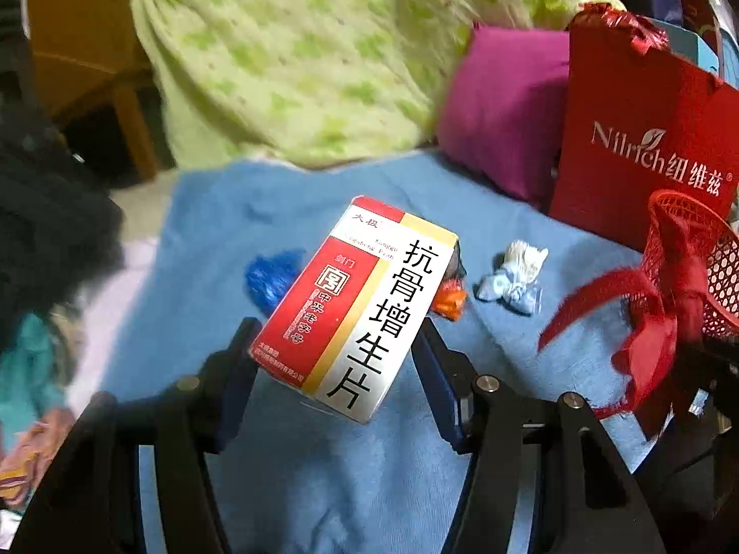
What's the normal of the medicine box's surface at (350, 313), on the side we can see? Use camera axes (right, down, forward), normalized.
x=0.05, y=-0.43, z=-0.90

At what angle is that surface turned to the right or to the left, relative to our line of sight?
0°.

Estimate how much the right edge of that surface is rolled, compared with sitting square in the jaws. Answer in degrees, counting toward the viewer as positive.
4

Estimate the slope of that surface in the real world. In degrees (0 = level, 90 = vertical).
24°.

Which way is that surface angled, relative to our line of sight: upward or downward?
Up.

